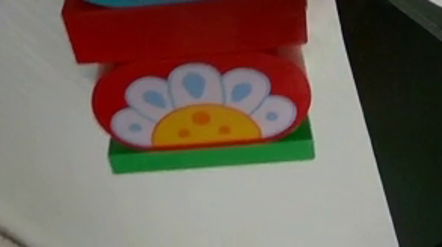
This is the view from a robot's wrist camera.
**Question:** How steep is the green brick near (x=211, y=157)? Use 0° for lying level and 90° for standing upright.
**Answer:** 0°

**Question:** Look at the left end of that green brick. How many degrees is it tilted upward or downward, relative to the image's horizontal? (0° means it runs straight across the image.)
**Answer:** 4° down

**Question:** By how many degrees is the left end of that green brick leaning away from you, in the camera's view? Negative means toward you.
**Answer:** 5

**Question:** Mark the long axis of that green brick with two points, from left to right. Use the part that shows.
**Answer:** (x=109, y=164) and (x=314, y=149)

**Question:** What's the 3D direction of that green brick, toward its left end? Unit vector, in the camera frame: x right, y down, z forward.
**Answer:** x=-0.99, y=0.08, z=0.06

